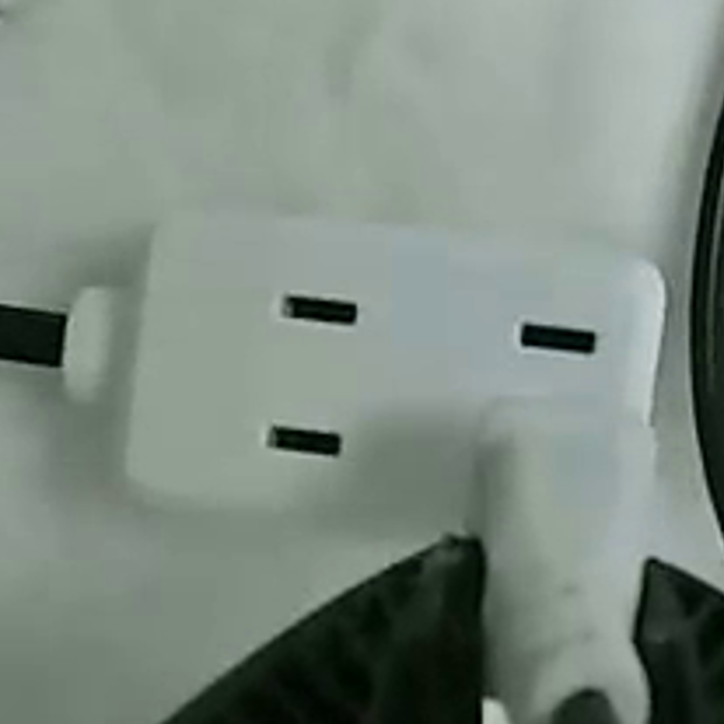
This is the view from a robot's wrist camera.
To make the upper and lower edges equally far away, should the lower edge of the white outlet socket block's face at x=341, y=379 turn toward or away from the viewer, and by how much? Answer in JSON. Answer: {"turn": "toward", "degrees": 3}
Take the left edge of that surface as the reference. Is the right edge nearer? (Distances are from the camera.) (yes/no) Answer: yes
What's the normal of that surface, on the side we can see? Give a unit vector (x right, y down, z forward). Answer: (-0.25, 0.04, -0.97)
